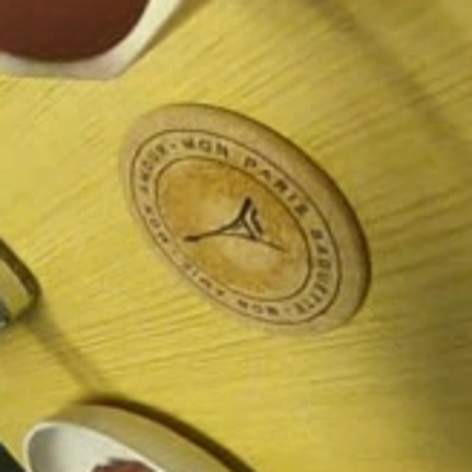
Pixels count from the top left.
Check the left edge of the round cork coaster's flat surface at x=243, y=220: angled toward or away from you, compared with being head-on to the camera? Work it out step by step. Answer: Normal (right, down, forward): [-0.60, 0.58, -0.56]
Result: away from me
